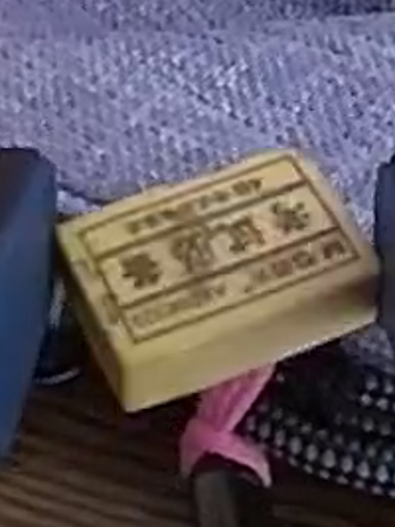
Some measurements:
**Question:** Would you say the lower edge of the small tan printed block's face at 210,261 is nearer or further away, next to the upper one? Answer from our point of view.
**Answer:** Nearer.

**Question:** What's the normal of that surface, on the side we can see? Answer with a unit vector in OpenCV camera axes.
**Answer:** x=-0.07, y=-0.75, z=-0.65

